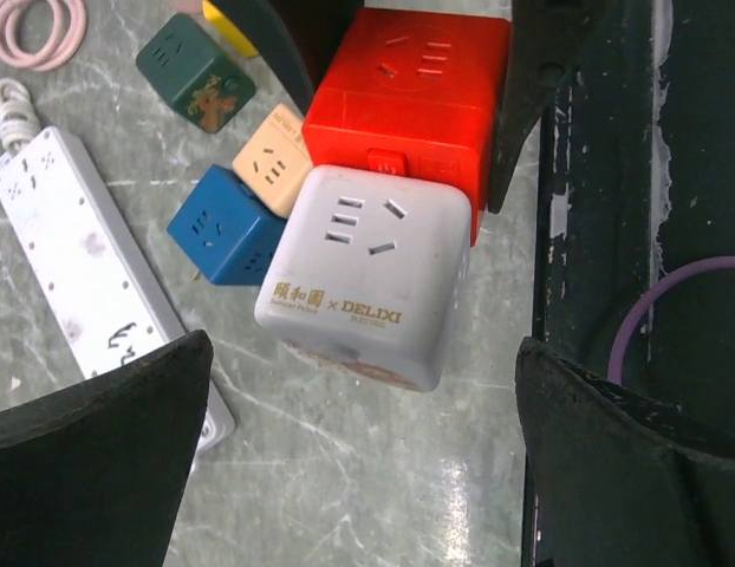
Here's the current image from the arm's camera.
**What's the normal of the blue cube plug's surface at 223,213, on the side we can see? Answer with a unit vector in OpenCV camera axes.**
[-0.37, -0.03, -0.93]

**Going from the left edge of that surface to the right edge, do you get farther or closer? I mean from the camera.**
Closer.

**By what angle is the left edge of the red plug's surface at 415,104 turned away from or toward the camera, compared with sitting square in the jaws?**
7 degrees away.

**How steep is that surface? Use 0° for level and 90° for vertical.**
19 degrees.

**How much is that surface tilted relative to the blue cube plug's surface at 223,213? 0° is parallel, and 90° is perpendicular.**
26 degrees.

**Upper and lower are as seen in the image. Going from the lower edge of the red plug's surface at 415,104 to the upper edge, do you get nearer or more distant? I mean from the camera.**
More distant.

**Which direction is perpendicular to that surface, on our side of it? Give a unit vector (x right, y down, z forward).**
[-0.15, -0.41, -0.90]

